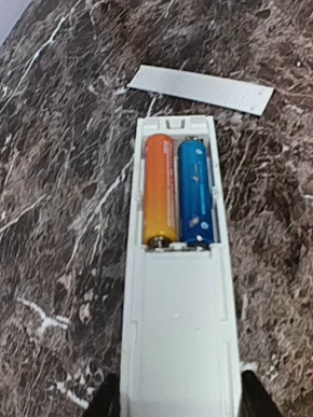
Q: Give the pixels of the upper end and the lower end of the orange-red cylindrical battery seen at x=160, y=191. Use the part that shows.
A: x=161, y=135 and x=159, y=247
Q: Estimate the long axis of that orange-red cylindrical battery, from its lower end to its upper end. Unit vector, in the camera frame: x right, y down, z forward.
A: [0.02, -0.80, 0.60]
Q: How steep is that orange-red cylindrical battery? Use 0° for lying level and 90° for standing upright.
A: 12°
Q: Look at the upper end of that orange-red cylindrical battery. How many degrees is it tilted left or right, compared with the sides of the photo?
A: 1° right
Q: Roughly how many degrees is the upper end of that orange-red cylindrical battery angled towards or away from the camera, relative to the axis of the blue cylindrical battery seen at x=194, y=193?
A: 0°
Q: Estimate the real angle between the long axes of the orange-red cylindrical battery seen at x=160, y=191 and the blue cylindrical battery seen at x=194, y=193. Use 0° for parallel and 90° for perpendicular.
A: 1°
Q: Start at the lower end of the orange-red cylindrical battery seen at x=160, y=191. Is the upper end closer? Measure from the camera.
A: no
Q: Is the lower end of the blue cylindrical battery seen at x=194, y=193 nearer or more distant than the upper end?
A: nearer
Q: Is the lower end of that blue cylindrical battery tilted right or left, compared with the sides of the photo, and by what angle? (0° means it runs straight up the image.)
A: 2° right
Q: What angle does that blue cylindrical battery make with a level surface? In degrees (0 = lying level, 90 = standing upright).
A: 13°
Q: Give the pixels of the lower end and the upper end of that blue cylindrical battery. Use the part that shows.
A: x=196, y=246 and x=192, y=139
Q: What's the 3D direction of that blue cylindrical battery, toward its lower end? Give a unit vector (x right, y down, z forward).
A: [-0.04, 0.80, -0.60]
